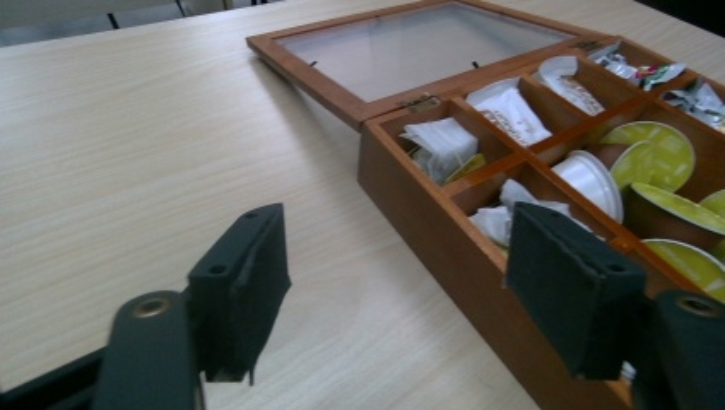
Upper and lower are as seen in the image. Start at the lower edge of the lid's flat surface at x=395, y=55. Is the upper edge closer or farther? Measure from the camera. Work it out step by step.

Normal (right, down, forward): x=0.10, y=-0.62, z=-0.78
Result: farther

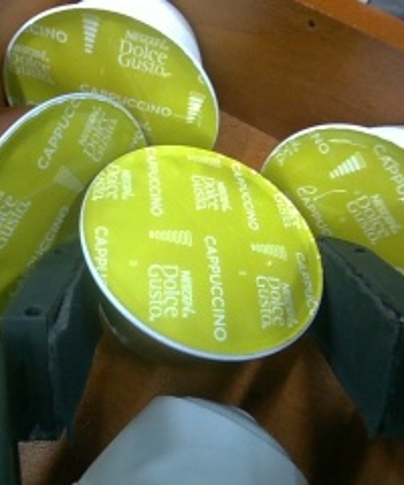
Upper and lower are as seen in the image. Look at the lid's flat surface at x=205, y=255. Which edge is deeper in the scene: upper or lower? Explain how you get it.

Normal (right, down, forward): x=0.31, y=-0.51, z=-0.80
Result: upper

